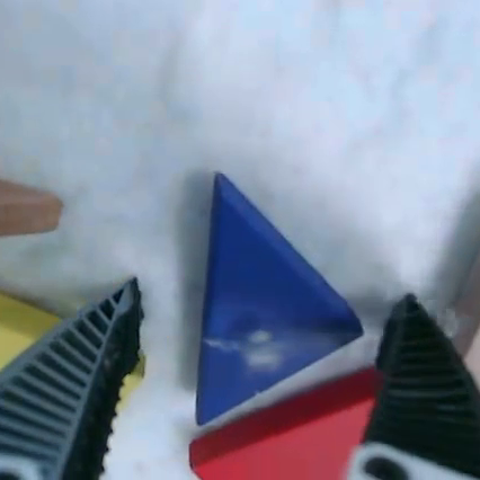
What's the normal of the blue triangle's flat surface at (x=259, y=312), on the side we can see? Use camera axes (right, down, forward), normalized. [0.06, 0.53, -0.85]
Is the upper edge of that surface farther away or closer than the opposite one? closer
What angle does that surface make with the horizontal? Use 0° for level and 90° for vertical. 2 degrees
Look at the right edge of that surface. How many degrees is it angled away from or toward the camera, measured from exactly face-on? 6 degrees away
